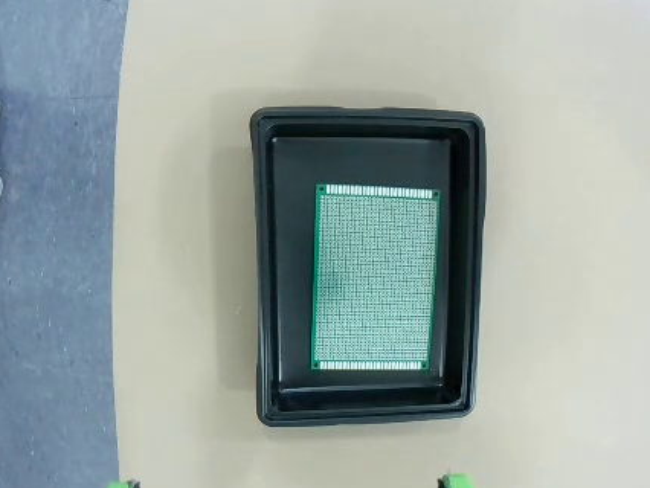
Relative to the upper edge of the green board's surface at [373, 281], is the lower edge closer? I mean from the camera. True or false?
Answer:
False
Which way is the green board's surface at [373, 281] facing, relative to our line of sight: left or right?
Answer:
Right
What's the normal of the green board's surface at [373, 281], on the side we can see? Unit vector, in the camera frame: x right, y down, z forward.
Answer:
[0.10, 0.08, -0.99]
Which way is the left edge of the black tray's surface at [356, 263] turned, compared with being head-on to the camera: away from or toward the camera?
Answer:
Toward the camera
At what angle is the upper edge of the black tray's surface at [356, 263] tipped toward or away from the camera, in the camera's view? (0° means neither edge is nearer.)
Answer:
7° toward the camera
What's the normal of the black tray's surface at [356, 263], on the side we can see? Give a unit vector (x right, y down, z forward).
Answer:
[0.10, 0.08, -0.99]
